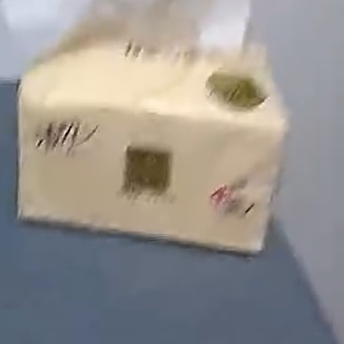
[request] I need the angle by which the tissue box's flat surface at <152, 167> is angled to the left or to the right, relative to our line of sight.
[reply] Left by 3 degrees
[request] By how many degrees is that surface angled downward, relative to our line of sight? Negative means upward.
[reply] 32
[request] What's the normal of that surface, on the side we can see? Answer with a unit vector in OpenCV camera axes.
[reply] x=-0.02, y=0.53, z=-0.85
